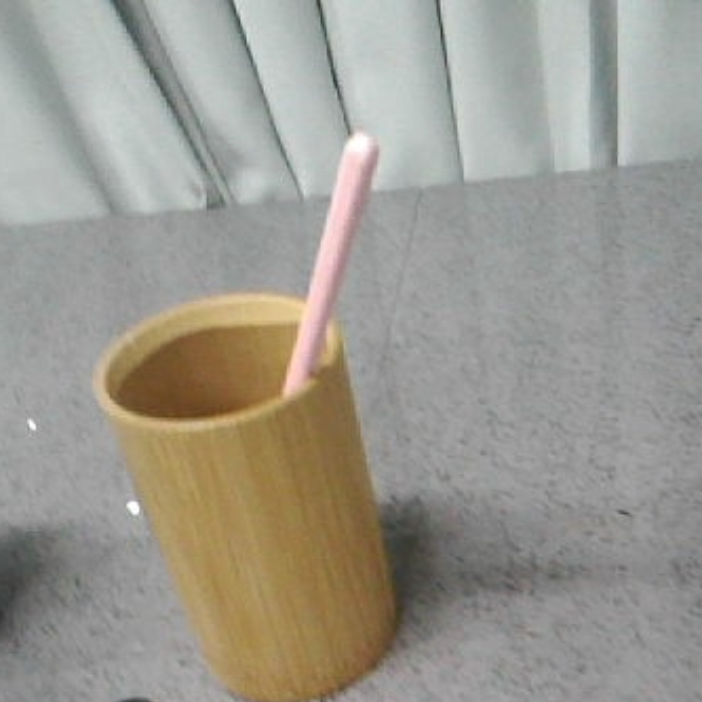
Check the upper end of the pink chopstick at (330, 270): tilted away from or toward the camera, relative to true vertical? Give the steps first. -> Ends: upper (367, 135); lower (295, 398)
Axis, lower to upper (right, down, forward): x=0.22, y=-0.67, z=-0.71
Up: x=-0.18, y=-0.84, z=-0.51
Result: Toward.
